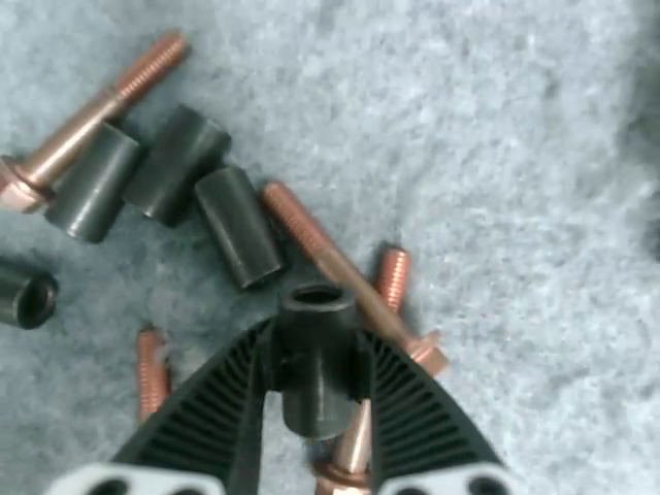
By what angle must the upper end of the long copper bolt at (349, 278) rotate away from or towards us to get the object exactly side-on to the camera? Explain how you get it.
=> Ends: upper (266, 185); lower (435, 375)
Axis, lower to upper (right, down, forward): [-0.66, -0.73, 0.19]
Result: Turn it 7° towards us
